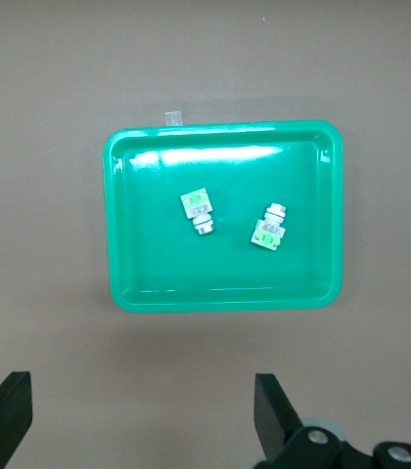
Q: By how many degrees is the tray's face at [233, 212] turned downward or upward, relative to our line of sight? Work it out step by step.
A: Normal (right, down, forward): (0.05, 0.12, -0.99)
Result: 4° downward
